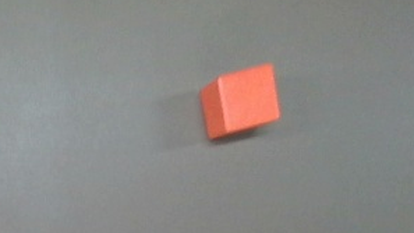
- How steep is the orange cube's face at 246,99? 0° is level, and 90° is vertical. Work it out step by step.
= Normal (right, down, forward): (0.30, -0.14, -0.94)
Up: (0.32, -0.15, -0.93)
Result: 2 degrees.
